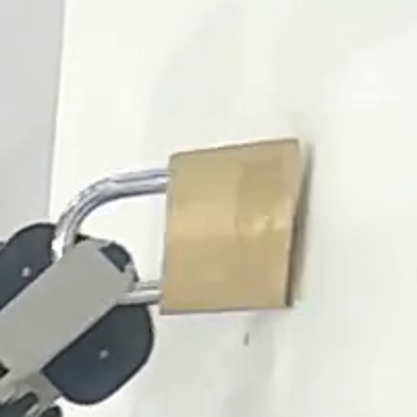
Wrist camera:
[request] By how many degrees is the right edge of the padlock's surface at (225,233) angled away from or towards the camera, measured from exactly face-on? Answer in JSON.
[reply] {"direction": "away", "degrees": 5}
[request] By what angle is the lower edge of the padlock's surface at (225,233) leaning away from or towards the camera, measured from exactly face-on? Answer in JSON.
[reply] {"direction": "towards", "degrees": 4}
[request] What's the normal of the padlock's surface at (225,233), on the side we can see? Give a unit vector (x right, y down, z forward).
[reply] [0.07, -0.08, -0.99]
